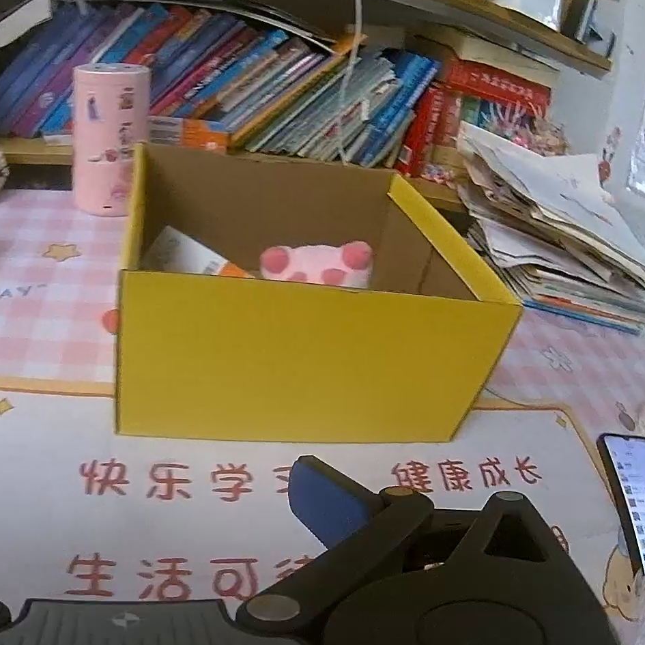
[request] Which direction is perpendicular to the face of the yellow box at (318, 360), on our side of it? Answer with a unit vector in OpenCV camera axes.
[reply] x=0.24, y=0.60, z=-0.76
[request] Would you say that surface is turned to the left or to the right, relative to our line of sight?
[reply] right
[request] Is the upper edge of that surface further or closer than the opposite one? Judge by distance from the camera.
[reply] closer
